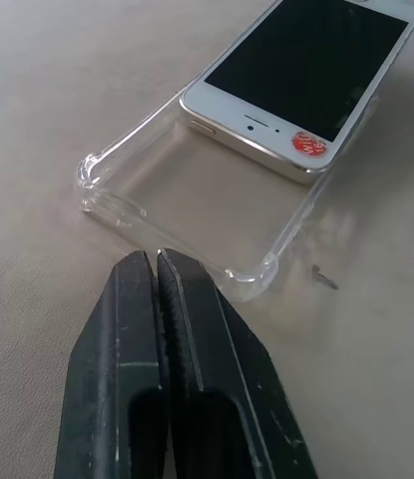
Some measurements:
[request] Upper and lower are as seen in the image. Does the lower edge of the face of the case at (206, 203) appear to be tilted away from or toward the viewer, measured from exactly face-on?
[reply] toward the viewer
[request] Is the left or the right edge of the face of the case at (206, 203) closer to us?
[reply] the left edge
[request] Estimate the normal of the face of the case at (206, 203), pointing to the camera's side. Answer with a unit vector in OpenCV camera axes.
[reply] [0.24, -0.56, -0.79]
